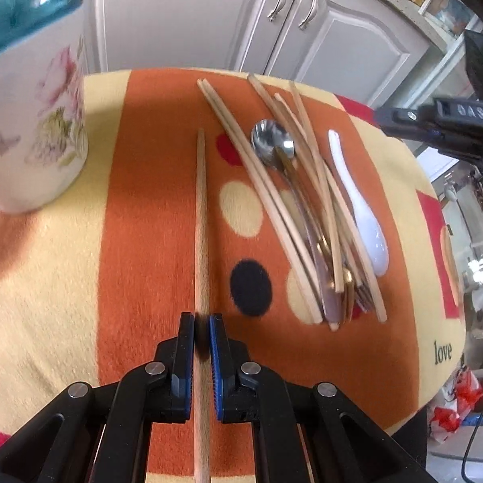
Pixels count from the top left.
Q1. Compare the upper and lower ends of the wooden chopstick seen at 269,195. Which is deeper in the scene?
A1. The upper end

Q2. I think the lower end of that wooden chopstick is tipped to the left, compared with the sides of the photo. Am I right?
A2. No

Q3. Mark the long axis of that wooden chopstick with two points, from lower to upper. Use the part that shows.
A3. 322,321 and 200,79

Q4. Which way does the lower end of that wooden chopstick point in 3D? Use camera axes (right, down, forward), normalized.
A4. (0.37, 0.90, -0.22)

